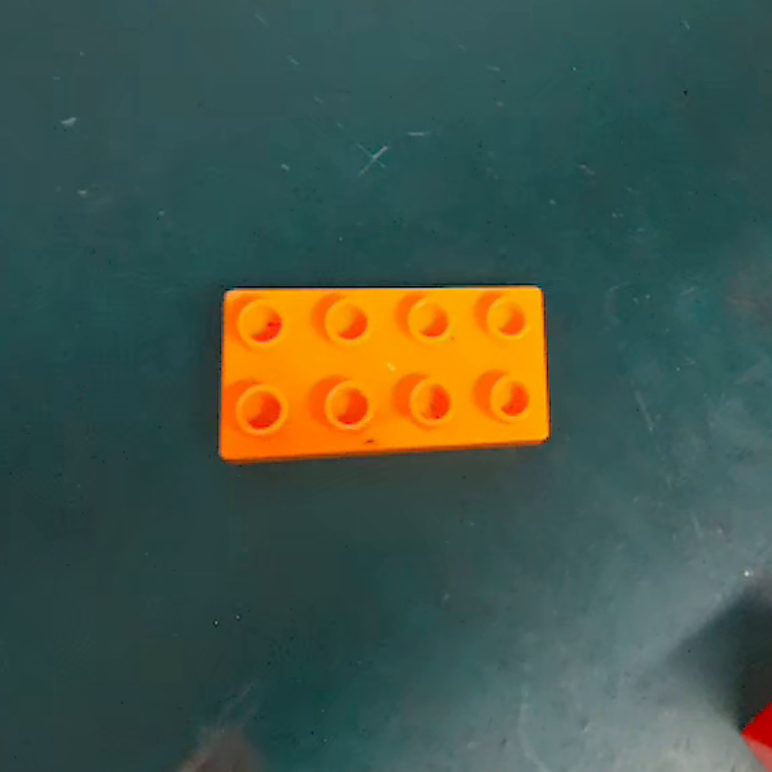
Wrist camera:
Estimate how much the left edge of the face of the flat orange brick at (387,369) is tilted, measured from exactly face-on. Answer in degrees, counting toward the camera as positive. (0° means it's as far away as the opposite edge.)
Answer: -2
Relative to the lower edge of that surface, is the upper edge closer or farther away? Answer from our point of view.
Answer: farther away
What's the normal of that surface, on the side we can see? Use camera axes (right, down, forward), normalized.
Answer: [-0.03, -0.14, -0.99]
